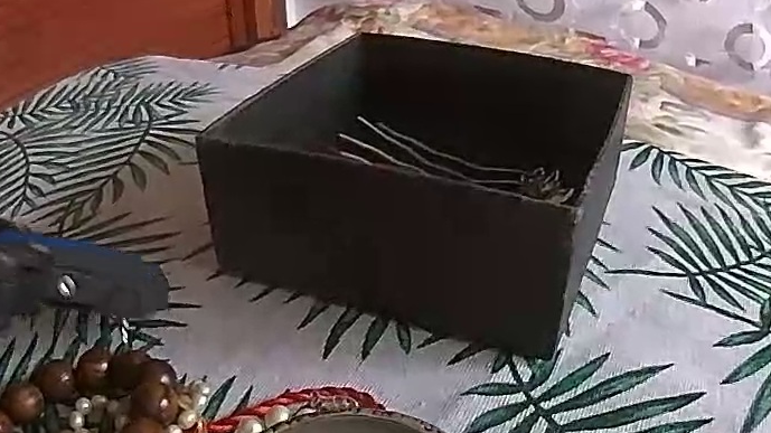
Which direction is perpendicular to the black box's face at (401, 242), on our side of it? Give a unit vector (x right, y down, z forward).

(-0.42, 0.48, -0.77)

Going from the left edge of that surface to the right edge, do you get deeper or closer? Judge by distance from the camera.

closer

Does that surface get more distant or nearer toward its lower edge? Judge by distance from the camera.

more distant

